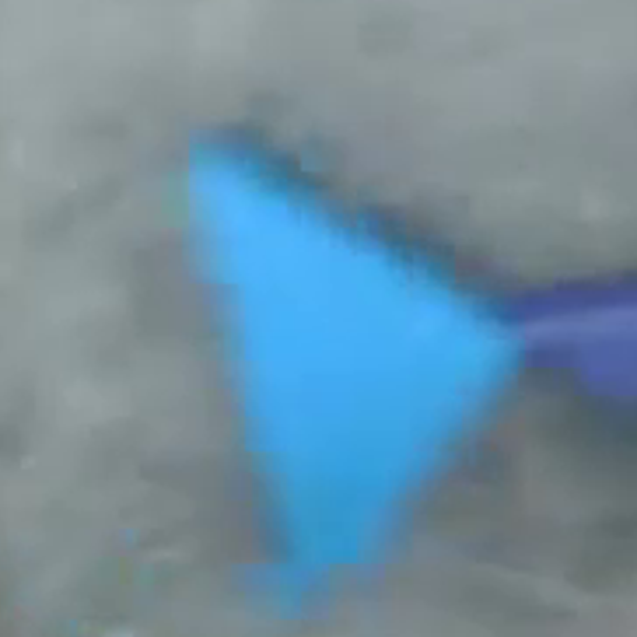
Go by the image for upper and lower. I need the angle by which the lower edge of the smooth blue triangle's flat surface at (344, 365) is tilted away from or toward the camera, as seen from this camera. away from the camera by 27 degrees
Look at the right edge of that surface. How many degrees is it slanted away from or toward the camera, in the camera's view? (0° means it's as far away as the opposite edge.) toward the camera by 2 degrees
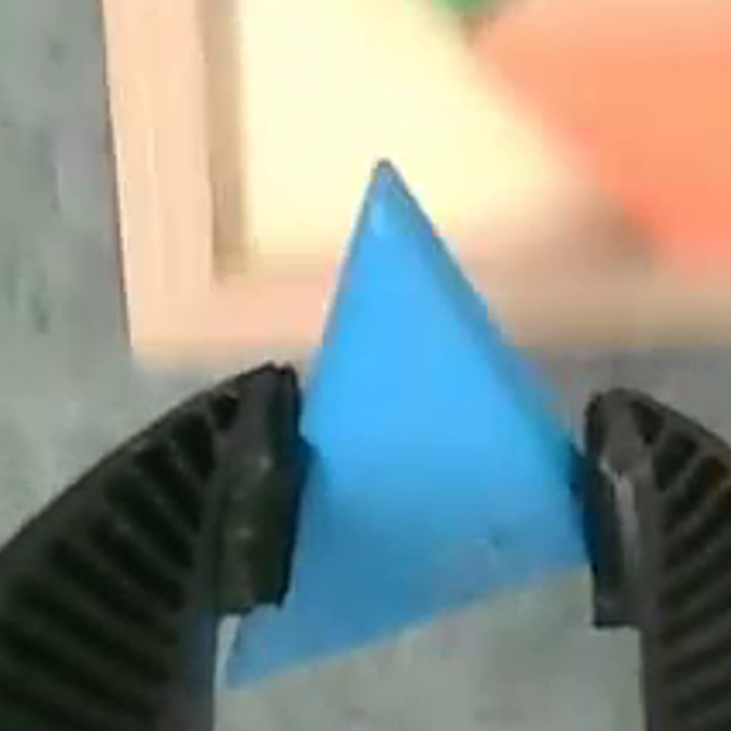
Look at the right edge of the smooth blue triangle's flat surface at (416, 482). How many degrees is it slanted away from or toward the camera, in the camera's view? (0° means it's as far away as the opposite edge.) toward the camera by 9 degrees
